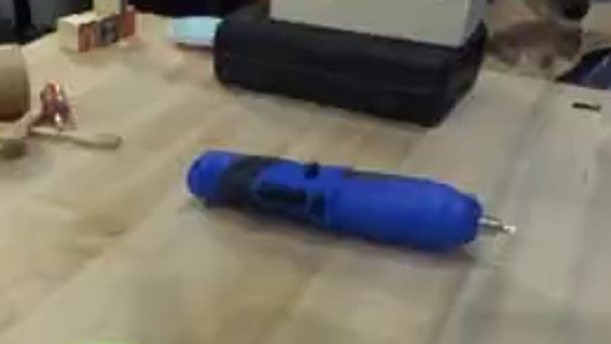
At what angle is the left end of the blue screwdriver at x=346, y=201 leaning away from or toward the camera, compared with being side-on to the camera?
Away from the camera by 12 deg
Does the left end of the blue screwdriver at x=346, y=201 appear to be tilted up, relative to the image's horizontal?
Yes
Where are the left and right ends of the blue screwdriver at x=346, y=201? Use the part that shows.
x=188, y=171 and x=512, y=233
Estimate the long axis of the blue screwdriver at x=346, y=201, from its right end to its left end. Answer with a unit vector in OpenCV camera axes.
x=-0.95, y=-0.19, z=0.25
